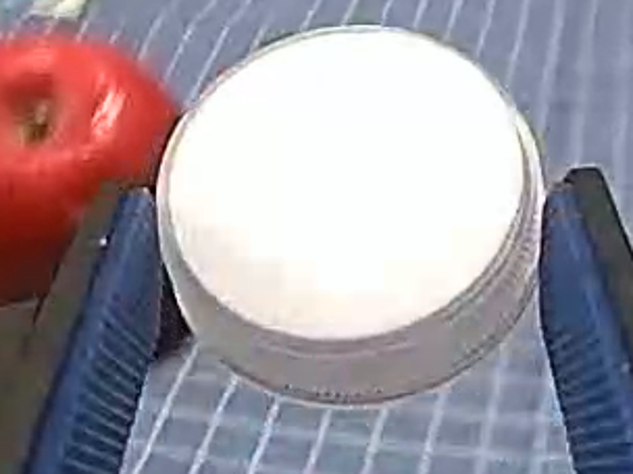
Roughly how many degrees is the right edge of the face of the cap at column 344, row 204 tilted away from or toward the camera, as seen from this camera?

Toward by 6 deg

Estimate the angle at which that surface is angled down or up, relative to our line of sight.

Up by 26 deg

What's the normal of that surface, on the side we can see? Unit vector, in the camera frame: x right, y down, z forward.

x=-0.11, y=-0.42, z=-0.90

